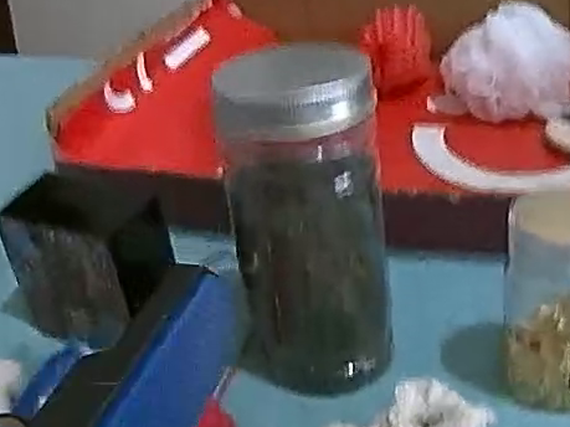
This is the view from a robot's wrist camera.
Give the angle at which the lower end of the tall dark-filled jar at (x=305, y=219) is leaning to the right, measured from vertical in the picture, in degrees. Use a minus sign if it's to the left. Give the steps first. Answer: Ends: lower (x=325, y=392); upper (x=293, y=44)
Result: 5
